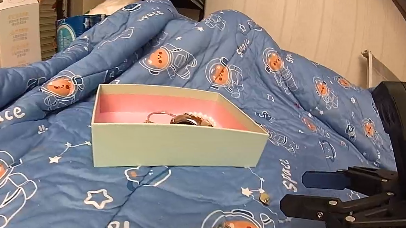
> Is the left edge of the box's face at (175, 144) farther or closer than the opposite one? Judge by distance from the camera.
closer
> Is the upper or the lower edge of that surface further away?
lower
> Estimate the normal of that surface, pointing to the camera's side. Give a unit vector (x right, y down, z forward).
[0.36, 0.38, -0.85]
